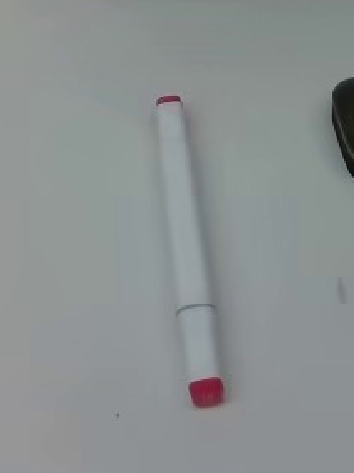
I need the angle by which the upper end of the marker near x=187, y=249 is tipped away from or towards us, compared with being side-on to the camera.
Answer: 36° away from us
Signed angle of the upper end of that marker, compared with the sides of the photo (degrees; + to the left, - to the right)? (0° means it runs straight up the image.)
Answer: 7
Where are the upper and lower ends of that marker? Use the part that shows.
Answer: x=168, y=96 and x=207, y=406
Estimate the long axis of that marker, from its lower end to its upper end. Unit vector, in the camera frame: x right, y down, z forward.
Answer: [-0.10, -0.81, 0.58]
